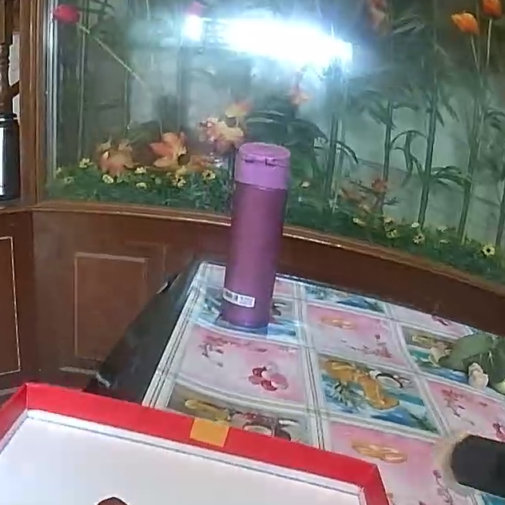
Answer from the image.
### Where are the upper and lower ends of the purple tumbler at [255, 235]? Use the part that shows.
[264, 143] and [244, 328]

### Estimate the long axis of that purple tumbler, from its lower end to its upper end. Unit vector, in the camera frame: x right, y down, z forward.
x=0.14, y=-0.97, z=-0.21

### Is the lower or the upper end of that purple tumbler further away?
lower

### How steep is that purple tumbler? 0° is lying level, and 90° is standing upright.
85°

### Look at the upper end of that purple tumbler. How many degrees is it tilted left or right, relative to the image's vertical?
right by 6°

